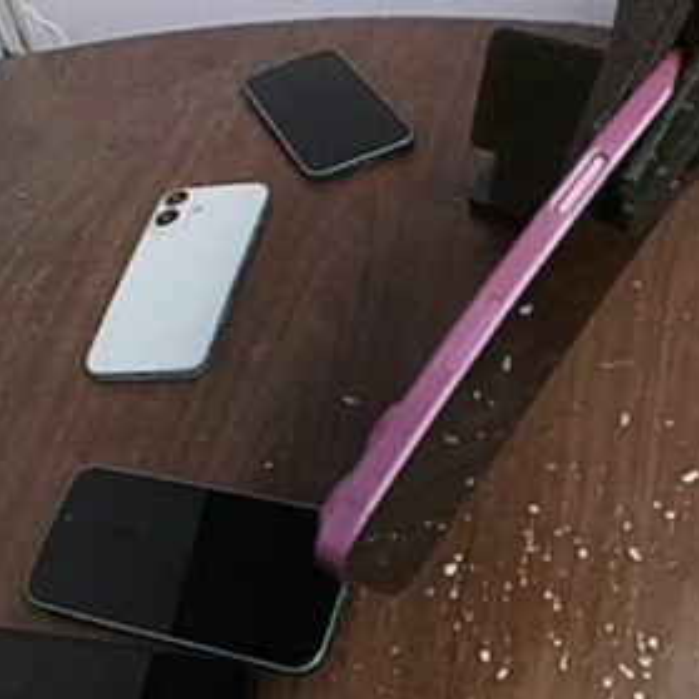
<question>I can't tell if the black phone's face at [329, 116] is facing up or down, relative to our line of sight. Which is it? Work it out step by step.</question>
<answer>Normal (right, down, forward): (-0.18, -0.65, -0.74)
Result: up</answer>
